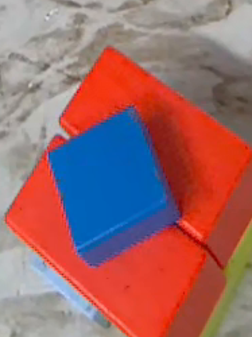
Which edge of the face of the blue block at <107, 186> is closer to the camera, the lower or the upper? lower
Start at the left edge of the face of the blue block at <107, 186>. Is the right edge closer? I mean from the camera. yes
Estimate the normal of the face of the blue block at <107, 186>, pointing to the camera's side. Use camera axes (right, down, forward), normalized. (-0.28, -0.32, -0.91)
